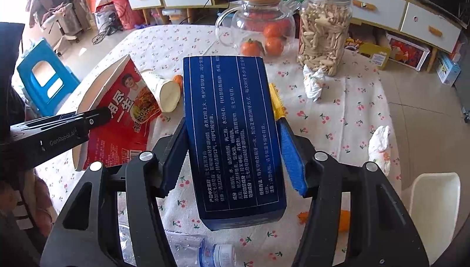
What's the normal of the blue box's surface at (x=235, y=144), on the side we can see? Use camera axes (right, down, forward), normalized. (0.11, -0.16, -0.98)
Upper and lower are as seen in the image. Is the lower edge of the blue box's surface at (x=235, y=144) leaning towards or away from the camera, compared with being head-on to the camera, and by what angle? 6 degrees towards
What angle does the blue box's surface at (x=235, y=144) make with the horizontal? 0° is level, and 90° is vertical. 23 degrees
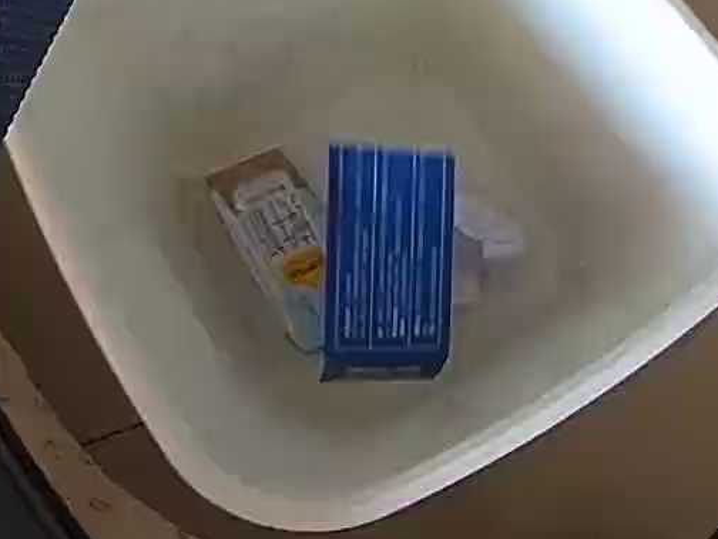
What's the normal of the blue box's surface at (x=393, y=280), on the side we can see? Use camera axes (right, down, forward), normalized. (-0.03, -0.02, -1.00)
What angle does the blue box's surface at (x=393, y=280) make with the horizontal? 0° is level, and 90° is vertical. 4 degrees
